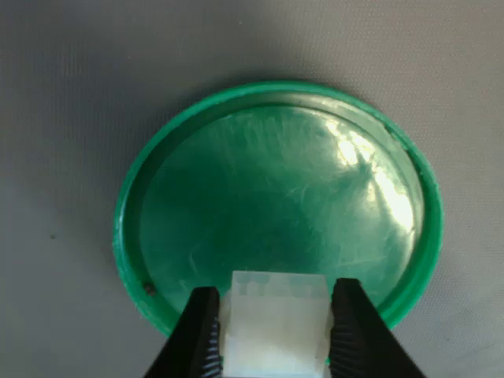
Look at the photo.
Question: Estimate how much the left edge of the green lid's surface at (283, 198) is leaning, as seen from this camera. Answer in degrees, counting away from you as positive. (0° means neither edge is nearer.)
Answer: -3

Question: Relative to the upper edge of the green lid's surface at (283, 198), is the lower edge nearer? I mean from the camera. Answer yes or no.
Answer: no

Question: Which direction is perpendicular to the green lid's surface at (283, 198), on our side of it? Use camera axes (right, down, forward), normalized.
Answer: x=-0.01, y=0.38, z=-0.92

